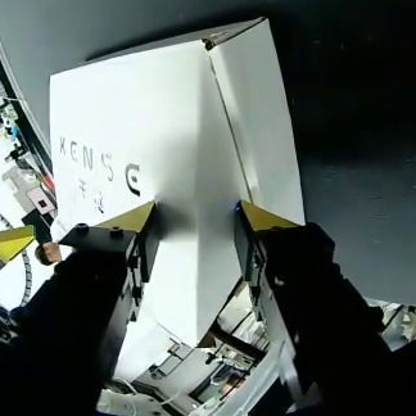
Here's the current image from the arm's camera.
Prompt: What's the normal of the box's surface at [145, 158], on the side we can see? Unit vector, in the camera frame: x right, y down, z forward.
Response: [-0.66, 0.30, -0.69]

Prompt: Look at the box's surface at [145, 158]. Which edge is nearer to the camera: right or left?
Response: the right edge

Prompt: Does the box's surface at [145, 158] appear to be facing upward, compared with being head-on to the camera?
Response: no

